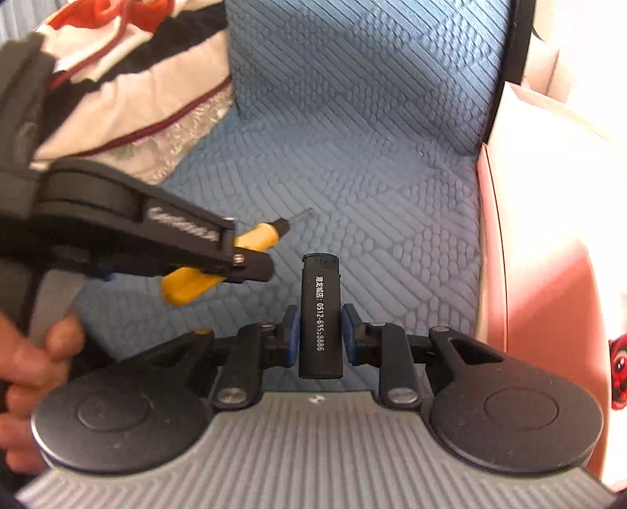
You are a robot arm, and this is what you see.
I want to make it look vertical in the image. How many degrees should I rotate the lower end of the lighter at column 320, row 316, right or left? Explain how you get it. Ends: lower column 318, row 379; upper column 322, row 252
Result: Turn it right by 2°
